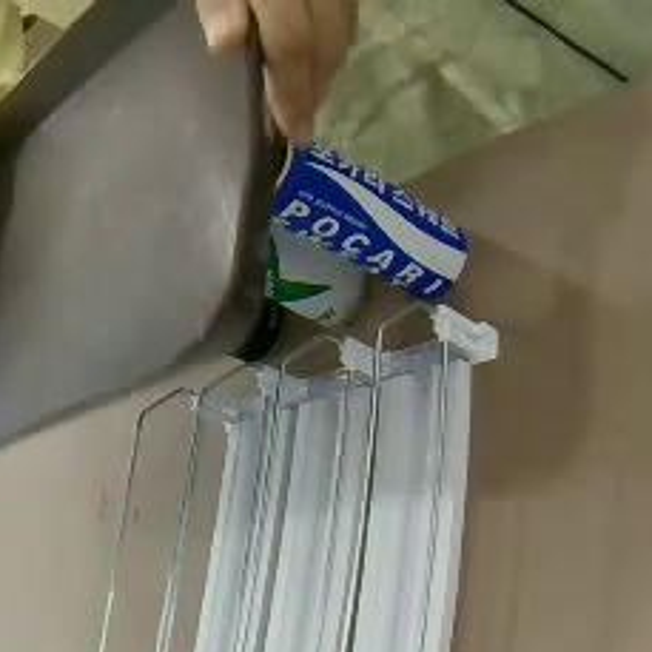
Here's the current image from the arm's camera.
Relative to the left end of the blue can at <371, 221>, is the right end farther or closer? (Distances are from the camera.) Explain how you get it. Ends: right <456, 277>; left <284, 169>
Axis, left to right (right, down, forward): x=0.75, y=0.40, z=0.52
Result: Farther.
